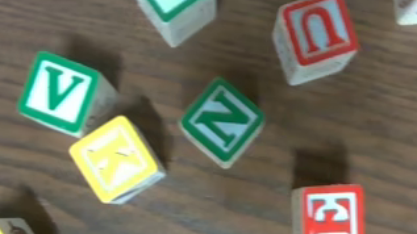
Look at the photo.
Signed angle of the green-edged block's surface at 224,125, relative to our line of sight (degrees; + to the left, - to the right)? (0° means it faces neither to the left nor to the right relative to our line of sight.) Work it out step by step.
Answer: Normal (right, down, forward): [-0.05, -0.23, -0.97]
Result: 1
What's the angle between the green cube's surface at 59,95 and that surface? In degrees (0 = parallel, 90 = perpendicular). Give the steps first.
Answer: Normal (right, down, forward): [-0.04, -0.22, -0.97]
Other normal: [-0.05, -0.23, -0.97]
Result: 0 degrees
